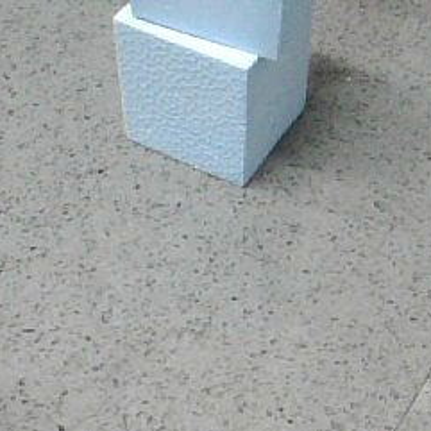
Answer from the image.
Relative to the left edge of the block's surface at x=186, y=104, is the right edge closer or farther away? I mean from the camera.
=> Closer.
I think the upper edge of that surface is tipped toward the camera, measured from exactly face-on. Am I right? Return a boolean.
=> True
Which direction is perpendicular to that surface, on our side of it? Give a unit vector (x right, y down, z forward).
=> x=-0.50, y=0.60, z=-0.62
